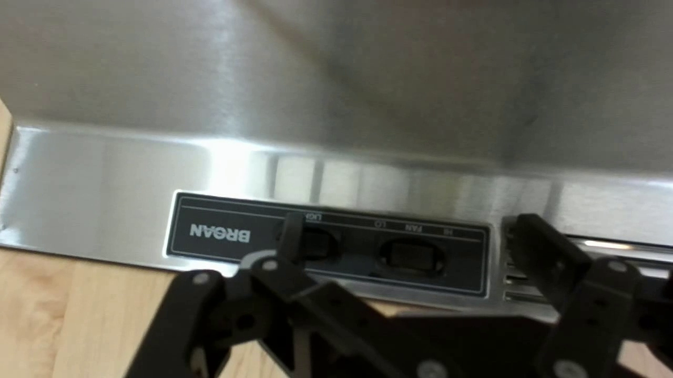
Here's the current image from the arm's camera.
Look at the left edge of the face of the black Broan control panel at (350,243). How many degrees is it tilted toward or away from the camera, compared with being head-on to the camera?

6 degrees away from the camera.

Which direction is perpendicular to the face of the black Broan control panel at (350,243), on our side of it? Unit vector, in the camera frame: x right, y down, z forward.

x=-0.14, y=-0.15, z=-0.98

